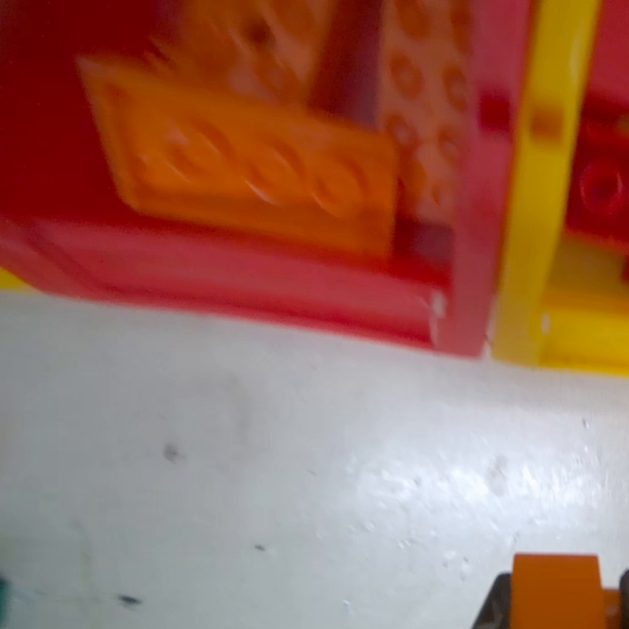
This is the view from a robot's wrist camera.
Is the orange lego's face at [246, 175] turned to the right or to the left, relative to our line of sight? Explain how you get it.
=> Normal (right, down, forward): [-0.19, 0.51, -0.84]
Result: left
